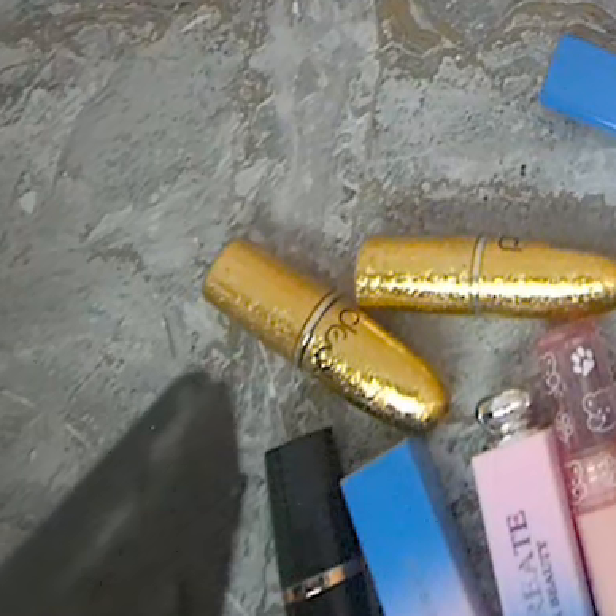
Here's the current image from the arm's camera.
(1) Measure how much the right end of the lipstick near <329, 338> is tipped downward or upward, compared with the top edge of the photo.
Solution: down by 35 degrees
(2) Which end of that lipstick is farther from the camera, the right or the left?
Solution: left
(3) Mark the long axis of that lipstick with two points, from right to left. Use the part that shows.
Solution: <442, 416> and <216, 260>
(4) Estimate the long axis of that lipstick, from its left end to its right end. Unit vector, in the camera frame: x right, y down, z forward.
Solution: x=0.80, y=0.52, z=-0.31
